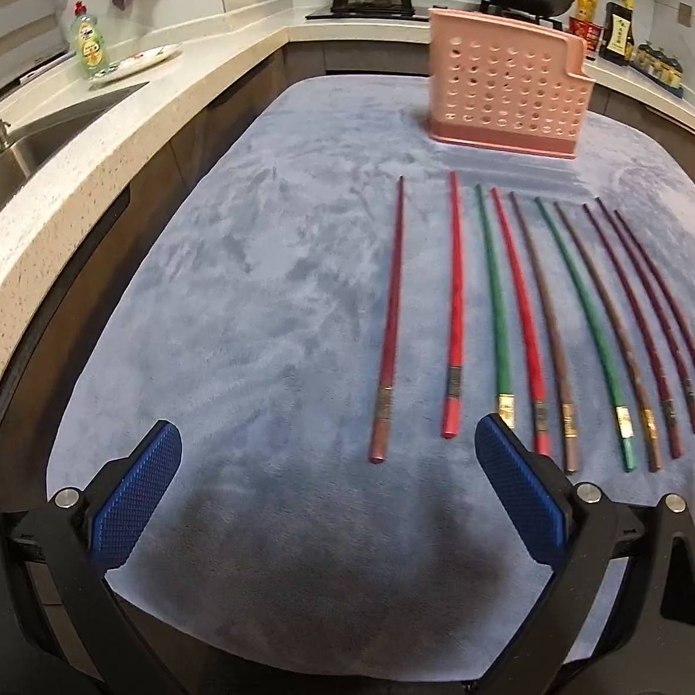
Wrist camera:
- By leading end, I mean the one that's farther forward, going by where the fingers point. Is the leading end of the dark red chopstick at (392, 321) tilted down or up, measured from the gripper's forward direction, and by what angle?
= 39 deg up
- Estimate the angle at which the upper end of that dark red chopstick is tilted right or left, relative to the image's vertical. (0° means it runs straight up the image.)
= 5 deg right
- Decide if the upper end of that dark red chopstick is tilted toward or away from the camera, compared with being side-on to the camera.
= away
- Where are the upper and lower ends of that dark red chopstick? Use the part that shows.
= (401, 177) and (375, 464)
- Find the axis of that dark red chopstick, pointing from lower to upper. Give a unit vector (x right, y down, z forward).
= x=0.15, y=-0.85, z=0.51
